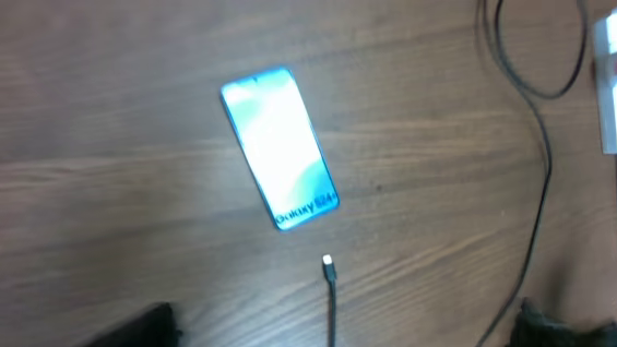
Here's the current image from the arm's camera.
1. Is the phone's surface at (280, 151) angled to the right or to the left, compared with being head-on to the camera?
To the right
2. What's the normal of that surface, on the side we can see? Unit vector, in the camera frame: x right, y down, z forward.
x=0.24, y=0.03, z=-0.97
